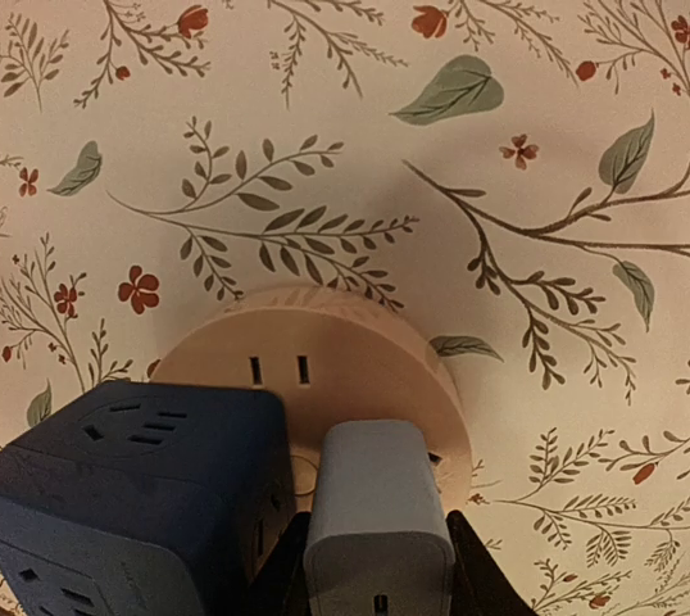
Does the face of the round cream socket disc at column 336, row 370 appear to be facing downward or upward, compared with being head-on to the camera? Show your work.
Normal (right, down, forward): [-0.07, 0.19, -0.98]
Result: downward
